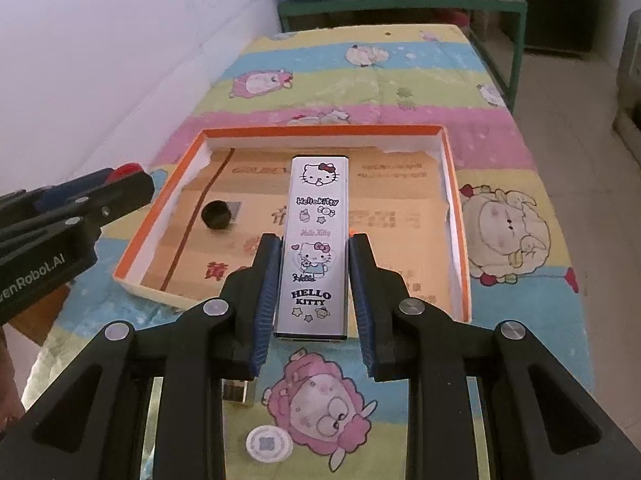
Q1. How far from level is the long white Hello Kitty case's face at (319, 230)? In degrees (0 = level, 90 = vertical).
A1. 14°

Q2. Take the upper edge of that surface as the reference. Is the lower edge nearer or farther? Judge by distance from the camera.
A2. nearer

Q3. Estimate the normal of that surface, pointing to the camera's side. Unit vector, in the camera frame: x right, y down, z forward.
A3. x=0.02, y=-0.41, z=-0.91

